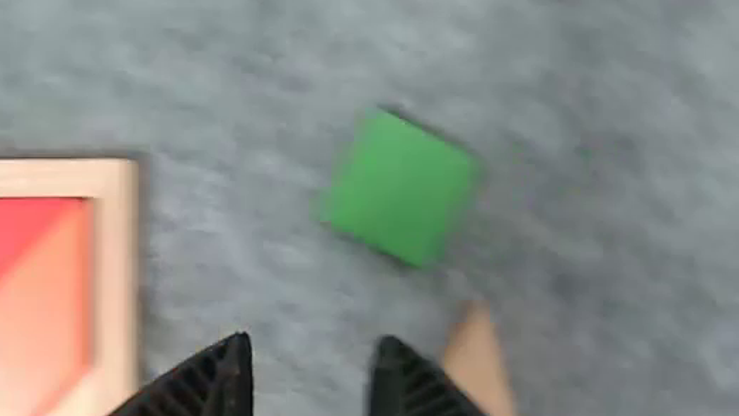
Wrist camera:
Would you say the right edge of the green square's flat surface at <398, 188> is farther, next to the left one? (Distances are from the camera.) Yes.
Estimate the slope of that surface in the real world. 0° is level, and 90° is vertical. 0°.
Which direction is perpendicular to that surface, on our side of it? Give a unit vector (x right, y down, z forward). (0.23, -0.01, -0.97)
